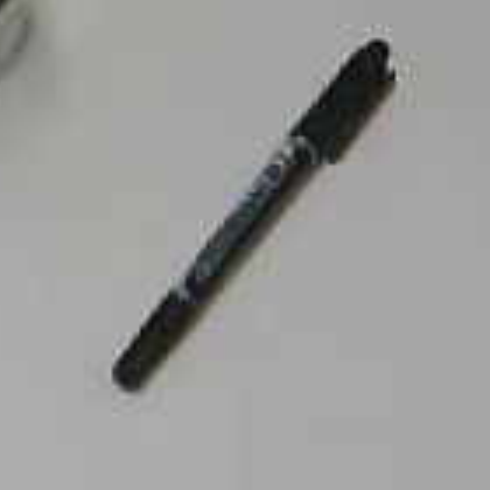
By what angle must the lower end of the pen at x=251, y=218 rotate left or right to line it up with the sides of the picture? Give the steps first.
Ends: lower x=116, y=383; upper x=390, y=48
Result: Turn it right by 39°
